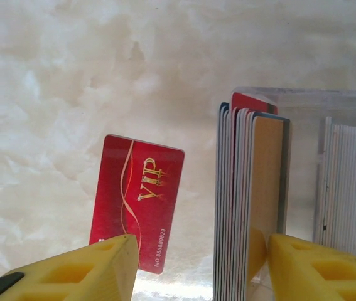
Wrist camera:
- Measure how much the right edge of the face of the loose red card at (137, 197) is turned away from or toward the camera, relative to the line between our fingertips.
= Toward the camera by 7°.
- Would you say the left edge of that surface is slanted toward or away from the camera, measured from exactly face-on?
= Away from the camera.
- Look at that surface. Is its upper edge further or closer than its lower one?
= Closer.
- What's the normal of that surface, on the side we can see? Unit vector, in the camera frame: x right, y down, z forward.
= x=-0.21, y=0.08, z=-0.97
